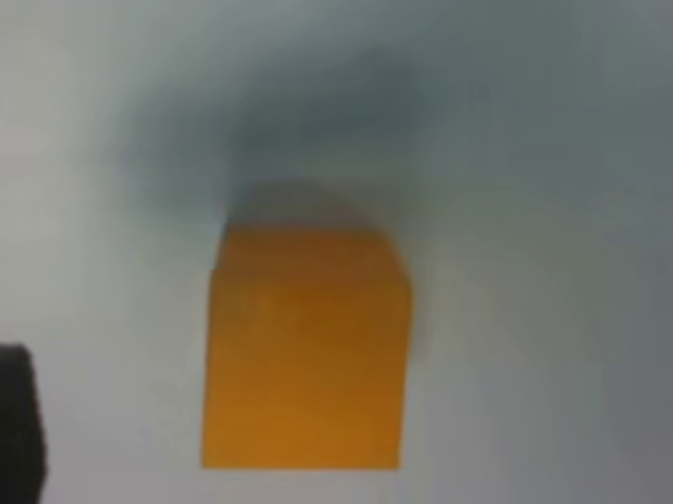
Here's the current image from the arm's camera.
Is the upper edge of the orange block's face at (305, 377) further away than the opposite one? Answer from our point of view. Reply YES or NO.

NO

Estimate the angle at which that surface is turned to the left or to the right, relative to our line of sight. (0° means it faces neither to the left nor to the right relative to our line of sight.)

6 degrees right.

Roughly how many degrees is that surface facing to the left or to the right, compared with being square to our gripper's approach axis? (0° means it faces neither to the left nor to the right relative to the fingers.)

5 degrees right.

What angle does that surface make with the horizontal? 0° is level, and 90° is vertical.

3 degrees.

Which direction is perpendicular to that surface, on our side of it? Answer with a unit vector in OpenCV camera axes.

x=0.13, y=0.26, z=-0.96

